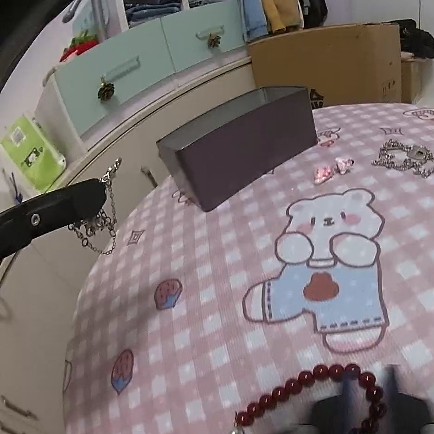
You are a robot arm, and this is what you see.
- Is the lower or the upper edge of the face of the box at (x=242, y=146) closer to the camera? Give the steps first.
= Normal (right, down, forward): [0.43, 0.32, -0.85]
Result: the upper edge
